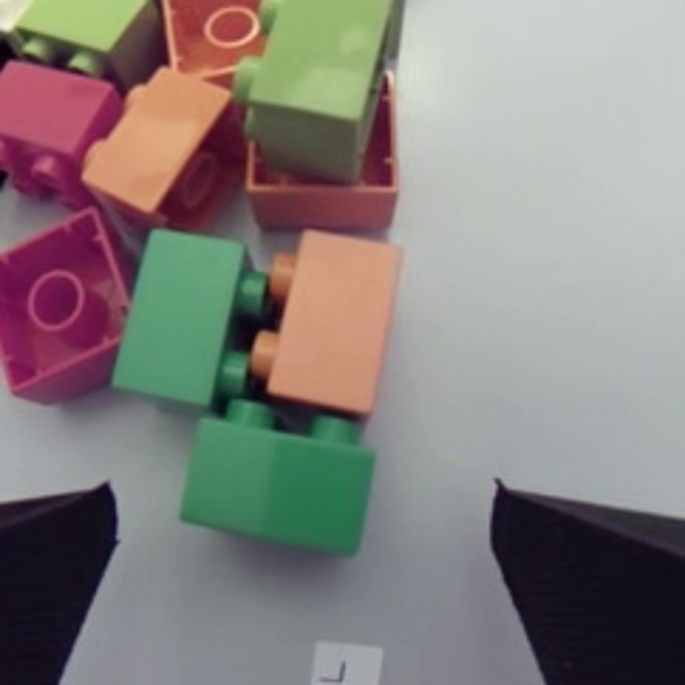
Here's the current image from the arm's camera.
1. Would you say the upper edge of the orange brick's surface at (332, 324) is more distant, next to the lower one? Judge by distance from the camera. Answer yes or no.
Yes.
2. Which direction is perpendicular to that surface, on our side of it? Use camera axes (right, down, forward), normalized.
x=0.03, y=-0.24, z=-0.97
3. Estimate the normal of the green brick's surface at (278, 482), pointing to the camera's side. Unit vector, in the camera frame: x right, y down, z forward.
x=0.01, y=-0.22, z=-0.98
